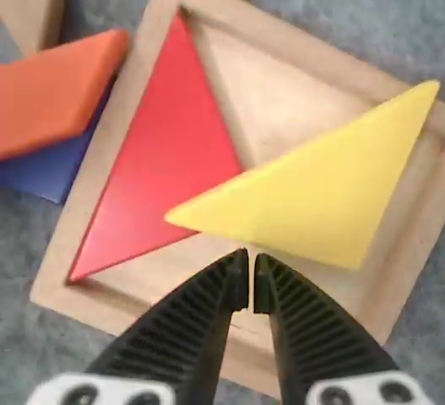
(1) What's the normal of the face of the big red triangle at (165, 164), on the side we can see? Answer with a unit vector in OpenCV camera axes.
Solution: (-0.08, 0.13, -0.99)
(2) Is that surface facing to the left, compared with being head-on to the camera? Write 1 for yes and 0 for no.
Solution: 1
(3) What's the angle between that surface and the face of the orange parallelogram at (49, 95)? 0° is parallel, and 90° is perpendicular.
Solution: 6 degrees
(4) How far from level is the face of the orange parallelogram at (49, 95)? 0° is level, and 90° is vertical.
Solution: 5 degrees
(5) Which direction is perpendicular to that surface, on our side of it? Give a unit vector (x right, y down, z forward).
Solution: (-0.03, 0.03, -1.00)
